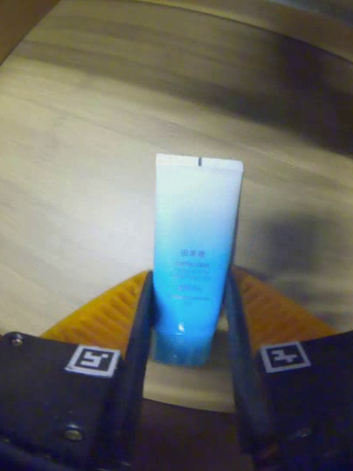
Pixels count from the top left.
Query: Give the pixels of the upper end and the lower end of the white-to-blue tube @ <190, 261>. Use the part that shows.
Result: <200, 156> and <179, 364>
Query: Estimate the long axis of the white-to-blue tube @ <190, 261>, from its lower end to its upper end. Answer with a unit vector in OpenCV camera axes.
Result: [0.07, -0.96, -0.26]
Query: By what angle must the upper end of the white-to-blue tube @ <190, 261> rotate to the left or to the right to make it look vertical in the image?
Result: Turn it left by 6 degrees
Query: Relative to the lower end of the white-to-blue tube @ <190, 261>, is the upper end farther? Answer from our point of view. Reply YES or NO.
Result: NO
